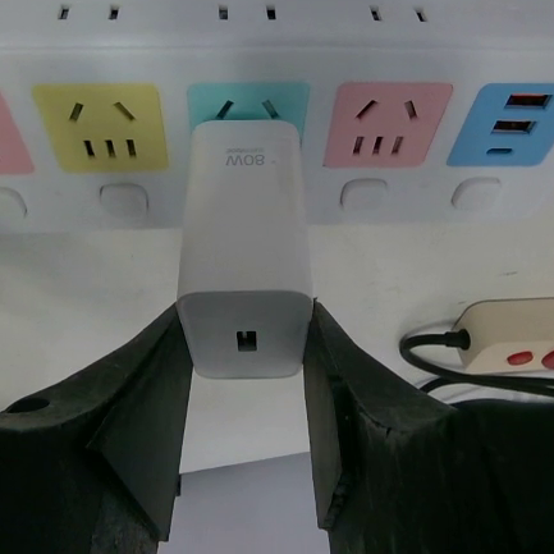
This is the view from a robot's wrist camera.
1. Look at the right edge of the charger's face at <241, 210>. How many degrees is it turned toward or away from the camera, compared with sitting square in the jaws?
0°
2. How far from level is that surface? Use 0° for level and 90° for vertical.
89°
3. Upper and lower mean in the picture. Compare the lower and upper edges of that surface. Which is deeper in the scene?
upper
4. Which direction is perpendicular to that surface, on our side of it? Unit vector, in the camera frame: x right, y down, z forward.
[0.02, -0.54, -0.84]
